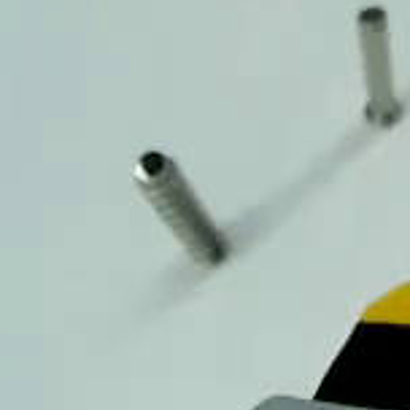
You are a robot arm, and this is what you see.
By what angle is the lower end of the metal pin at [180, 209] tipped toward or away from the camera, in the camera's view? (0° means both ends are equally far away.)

52 degrees away

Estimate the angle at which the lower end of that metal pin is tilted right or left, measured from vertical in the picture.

35 degrees right

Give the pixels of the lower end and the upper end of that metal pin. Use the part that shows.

[219, 263] and [143, 154]

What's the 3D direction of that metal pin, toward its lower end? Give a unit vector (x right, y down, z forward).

(0.33, 0.52, 0.79)

